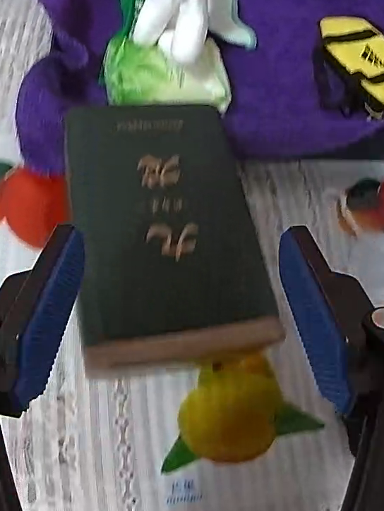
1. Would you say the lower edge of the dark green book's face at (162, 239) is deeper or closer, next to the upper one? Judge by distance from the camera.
closer
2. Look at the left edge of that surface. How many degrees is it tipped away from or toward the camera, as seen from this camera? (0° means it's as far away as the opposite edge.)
toward by 9°
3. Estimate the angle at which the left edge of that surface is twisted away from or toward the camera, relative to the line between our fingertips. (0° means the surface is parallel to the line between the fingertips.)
toward by 10°
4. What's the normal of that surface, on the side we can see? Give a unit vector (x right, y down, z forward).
x=0.21, y=-0.34, z=-0.92
